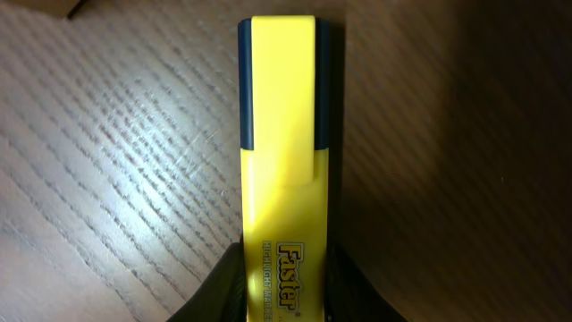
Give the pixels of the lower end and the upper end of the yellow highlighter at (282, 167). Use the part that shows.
(286, 321) and (279, 16)
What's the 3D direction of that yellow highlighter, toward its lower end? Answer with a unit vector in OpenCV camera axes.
[0.02, 0.99, 0.15]
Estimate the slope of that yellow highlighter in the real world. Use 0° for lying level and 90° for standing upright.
4°
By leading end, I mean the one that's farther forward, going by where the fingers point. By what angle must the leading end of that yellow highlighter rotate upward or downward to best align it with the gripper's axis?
Turn it down by 74°
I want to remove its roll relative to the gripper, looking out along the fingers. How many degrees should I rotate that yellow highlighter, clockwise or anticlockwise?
Turn it clockwise by 2°
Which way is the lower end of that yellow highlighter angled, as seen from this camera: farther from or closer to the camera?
Farther
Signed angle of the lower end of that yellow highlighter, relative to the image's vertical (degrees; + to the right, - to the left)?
1
